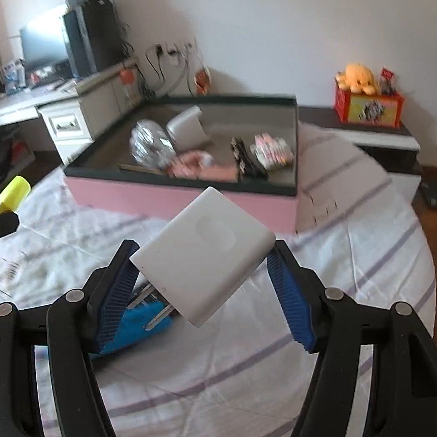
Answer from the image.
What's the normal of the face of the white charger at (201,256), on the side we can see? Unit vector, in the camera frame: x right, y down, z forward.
(0.04, -0.46, -0.89)

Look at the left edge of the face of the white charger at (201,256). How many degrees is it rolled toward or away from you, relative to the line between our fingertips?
Away by 1°

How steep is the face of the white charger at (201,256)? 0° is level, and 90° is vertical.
18°

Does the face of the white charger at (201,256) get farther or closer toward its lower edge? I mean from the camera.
Closer

